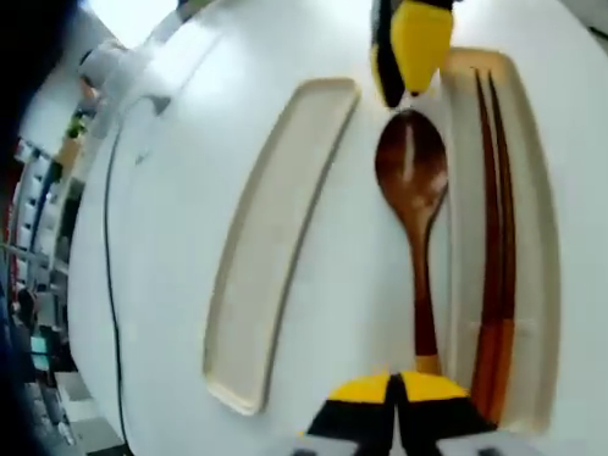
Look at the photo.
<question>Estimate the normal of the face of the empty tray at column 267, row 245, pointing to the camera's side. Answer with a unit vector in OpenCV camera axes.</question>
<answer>[-0.45, -0.29, -0.85]</answer>
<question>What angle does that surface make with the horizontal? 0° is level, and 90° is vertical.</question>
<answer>0 degrees.</answer>
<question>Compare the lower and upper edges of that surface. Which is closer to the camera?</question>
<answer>The lower edge.</answer>
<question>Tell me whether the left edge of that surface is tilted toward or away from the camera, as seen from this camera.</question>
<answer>Away.</answer>
